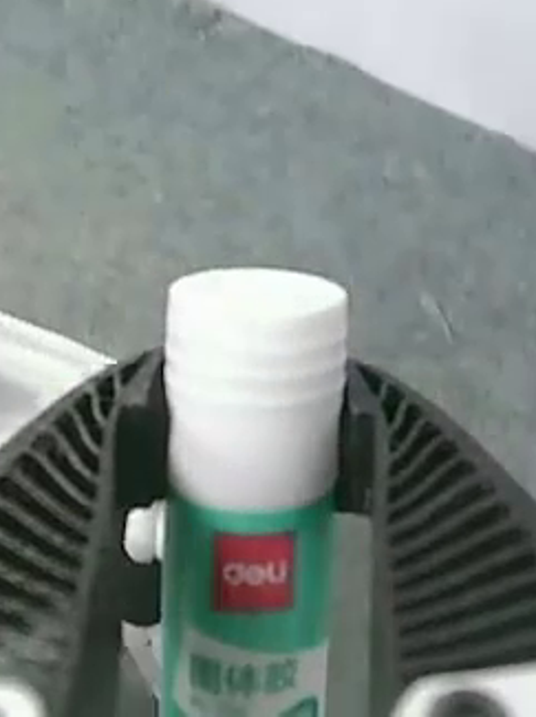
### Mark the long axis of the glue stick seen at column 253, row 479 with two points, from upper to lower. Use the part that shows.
column 256, row 271 and column 248, row 716

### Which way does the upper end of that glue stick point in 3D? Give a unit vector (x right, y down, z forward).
x=0.01, y=-0.94, z=-0.35

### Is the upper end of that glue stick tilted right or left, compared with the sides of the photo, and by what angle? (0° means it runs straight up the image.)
1 degree right

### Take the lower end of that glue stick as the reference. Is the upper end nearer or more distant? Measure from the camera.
nearer

